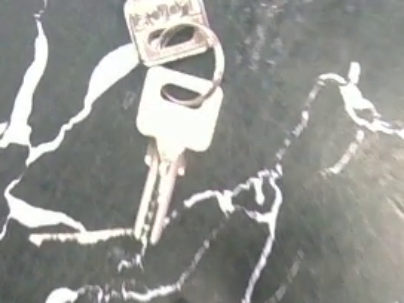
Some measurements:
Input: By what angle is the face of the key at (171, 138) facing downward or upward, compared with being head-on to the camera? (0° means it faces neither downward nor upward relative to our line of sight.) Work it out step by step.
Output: Normal (right, down, forward): x=-0.15, y=-0.09, z=-0.98
Result: Upward by 6 degrees
